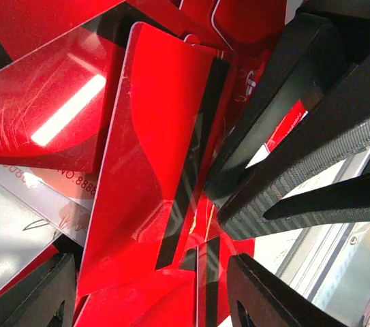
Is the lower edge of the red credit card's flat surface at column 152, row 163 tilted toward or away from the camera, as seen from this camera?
away from the camera
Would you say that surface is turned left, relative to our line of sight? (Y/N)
N
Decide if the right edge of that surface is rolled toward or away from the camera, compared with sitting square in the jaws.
away from the camera
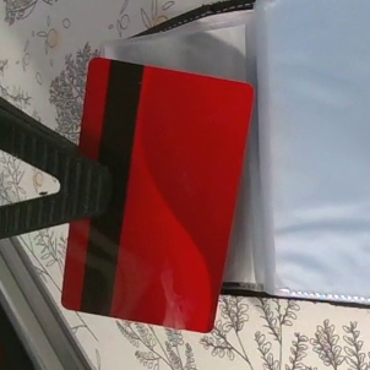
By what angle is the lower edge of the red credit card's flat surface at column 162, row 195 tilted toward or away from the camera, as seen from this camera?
4 deg away from the camera
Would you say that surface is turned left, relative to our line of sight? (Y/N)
Y
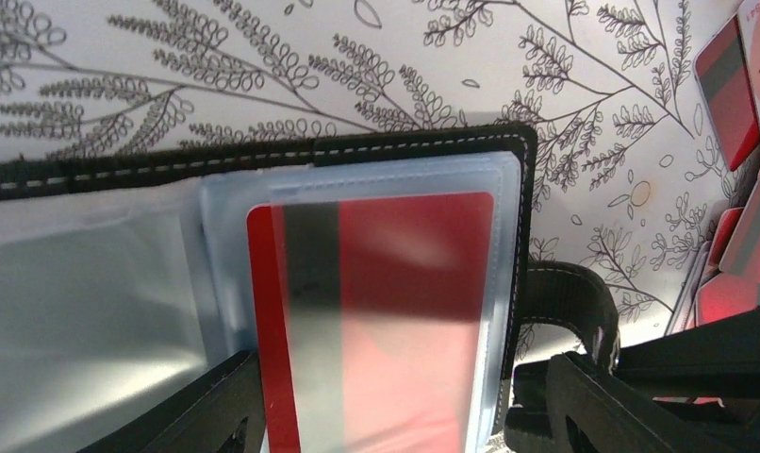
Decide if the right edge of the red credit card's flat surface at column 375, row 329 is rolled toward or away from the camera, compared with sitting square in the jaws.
away from the camera
